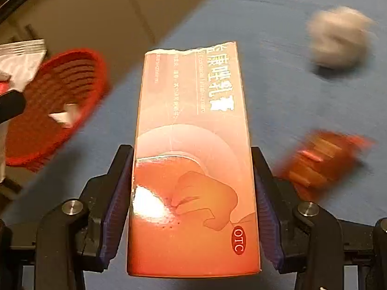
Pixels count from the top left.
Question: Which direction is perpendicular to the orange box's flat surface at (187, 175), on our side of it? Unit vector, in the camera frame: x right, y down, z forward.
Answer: (-0.09, -0.38, -0.92)

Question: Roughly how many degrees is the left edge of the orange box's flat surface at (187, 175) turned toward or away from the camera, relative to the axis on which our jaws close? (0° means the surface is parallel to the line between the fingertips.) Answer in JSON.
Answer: {"direction": "away", "degrees": 7}

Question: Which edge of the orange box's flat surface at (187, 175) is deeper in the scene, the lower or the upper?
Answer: Upper.

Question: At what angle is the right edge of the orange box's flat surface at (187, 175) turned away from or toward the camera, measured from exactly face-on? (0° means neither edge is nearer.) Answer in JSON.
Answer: {"direction": "toward", "degrees": 7}

